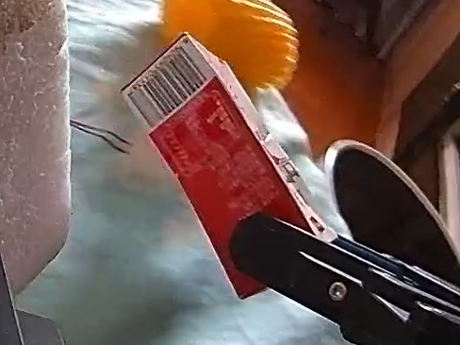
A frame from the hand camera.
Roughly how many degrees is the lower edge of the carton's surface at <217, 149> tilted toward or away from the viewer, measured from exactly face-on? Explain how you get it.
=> Normal (right, down, forward): [-0.27, -0.02, -0.96]
Result: Toward by 3 degrees
